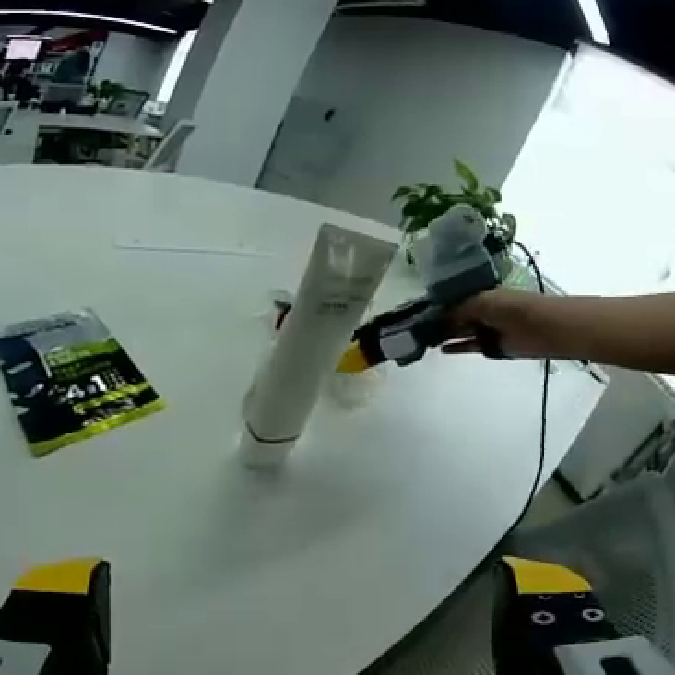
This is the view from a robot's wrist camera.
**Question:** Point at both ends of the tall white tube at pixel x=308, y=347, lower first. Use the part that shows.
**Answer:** x=251, y=466 and x=365, y=229

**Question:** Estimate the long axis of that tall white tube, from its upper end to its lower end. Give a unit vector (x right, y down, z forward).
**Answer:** x=-0.42, y=0.81, z=0.40

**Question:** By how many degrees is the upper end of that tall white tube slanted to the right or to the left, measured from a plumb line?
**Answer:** 0°

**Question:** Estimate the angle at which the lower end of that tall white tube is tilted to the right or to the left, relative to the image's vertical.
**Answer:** 26° left

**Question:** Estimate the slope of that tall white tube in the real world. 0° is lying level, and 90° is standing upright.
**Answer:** 89°

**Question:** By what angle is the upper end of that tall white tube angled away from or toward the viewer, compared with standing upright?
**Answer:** 1° away

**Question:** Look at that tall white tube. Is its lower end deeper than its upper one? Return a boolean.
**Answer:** true

